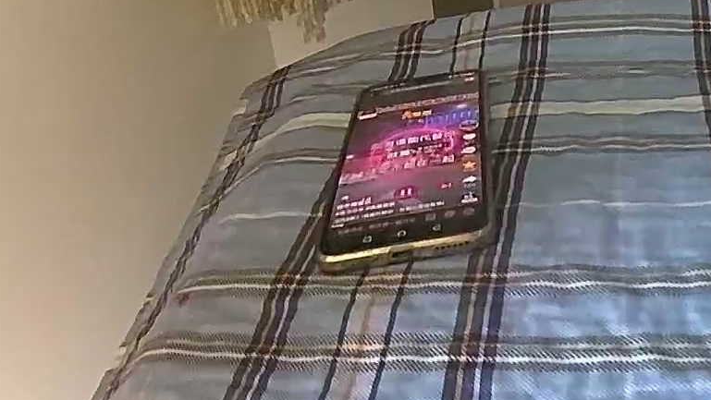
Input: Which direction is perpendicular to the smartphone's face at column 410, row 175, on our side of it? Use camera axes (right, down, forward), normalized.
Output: (-0.26, -0.82, -0.52)
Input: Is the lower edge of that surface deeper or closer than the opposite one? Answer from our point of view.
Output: closer
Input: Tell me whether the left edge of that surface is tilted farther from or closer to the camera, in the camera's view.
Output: farther from the camera
